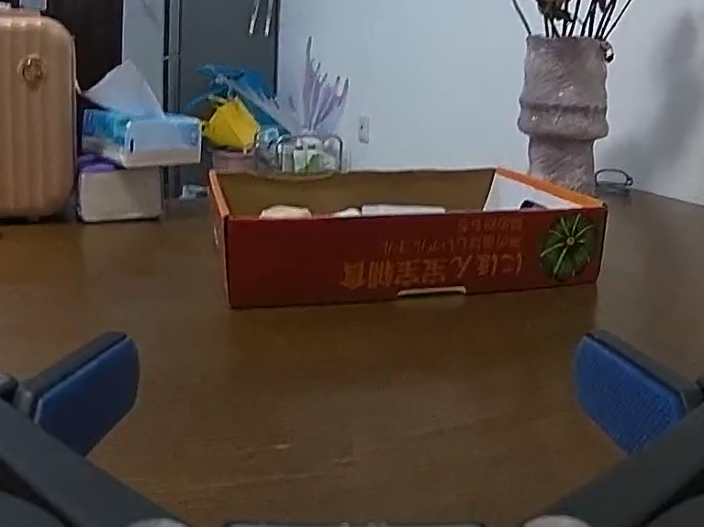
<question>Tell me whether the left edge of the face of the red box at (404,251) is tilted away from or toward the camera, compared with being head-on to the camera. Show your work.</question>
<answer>Normal (right, down, forward): [0.25, 0.32, -0.91]
Result: Toward the camera.</answer>
